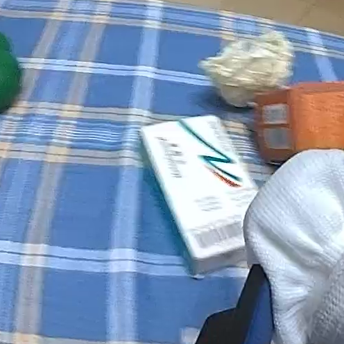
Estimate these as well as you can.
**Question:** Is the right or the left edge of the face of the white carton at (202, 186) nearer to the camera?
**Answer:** Left.

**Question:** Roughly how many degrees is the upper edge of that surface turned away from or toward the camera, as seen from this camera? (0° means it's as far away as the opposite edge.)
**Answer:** Away by 38°.

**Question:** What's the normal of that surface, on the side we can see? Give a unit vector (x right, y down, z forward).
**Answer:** x=0.09, y=-0.63, z=-0.77

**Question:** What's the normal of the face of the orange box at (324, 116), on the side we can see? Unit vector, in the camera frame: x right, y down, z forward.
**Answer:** x=0.23, y=0.02, z=-0.97

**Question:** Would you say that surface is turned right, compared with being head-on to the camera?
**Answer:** Yes.

